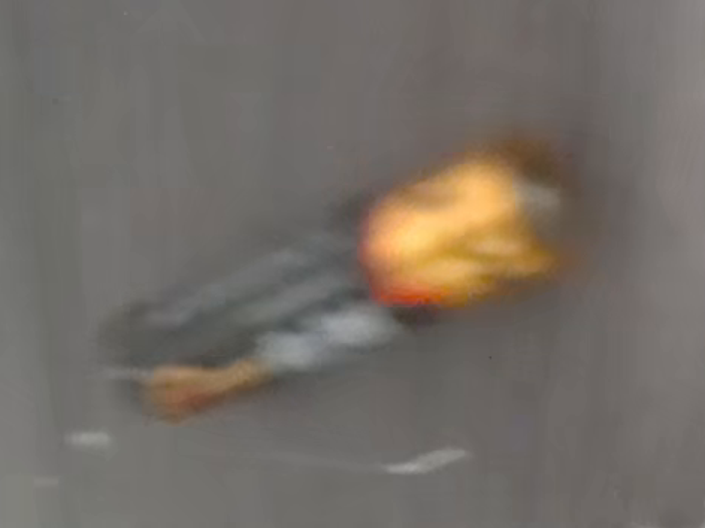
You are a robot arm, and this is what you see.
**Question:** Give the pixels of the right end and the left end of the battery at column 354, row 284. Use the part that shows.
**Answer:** column 567, row 187 and column 119, row 392

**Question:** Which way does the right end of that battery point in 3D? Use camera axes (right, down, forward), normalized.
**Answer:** [0.73, -0.35, -0.59]

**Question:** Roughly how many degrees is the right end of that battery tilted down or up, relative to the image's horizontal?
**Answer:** Up by 25°.

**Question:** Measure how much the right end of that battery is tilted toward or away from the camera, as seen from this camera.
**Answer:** Toward by 38°.

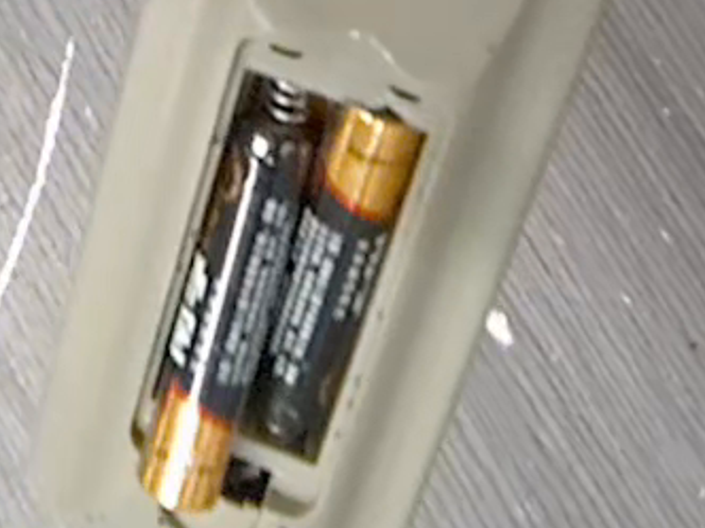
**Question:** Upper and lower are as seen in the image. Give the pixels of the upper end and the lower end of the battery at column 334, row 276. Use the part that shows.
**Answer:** column 384, row 109 and column 281, row 451

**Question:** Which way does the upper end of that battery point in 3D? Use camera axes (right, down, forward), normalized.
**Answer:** [0.27, -0.79, -0.56]

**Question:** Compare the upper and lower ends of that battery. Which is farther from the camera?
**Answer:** Lower.

